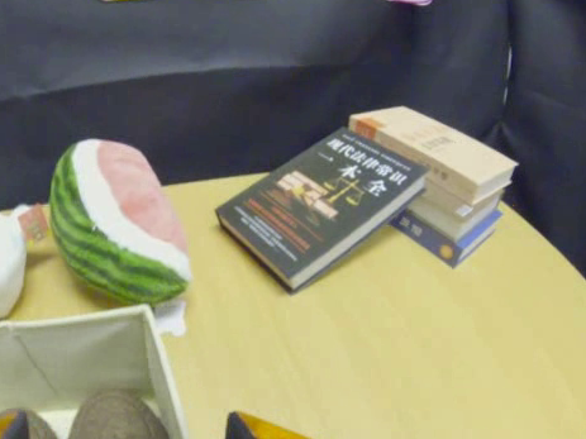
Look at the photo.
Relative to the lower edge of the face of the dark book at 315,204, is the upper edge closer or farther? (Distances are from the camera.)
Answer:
farther
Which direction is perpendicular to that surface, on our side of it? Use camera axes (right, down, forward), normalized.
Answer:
x=-0.12, y=-0.64, z=-0.76
